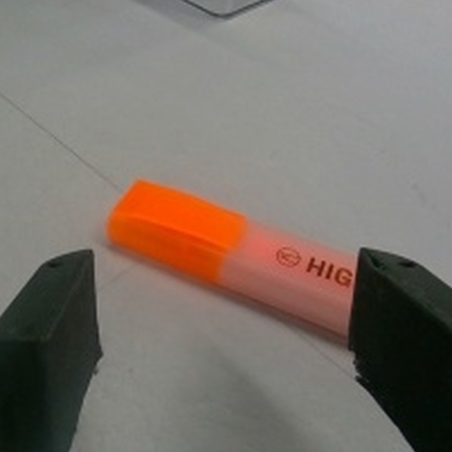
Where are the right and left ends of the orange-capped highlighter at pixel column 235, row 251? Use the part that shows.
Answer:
column 361, row 298 and column 114, row 206
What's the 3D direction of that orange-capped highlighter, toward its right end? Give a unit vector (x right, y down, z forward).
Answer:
x=0.93, y=0.34, z=-0.15
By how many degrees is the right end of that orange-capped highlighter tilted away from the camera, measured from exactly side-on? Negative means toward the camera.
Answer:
-7
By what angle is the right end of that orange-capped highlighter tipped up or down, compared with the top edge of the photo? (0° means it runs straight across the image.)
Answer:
20 degrees down
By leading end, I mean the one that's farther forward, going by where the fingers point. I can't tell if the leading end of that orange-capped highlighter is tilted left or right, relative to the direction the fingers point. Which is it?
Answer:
Left
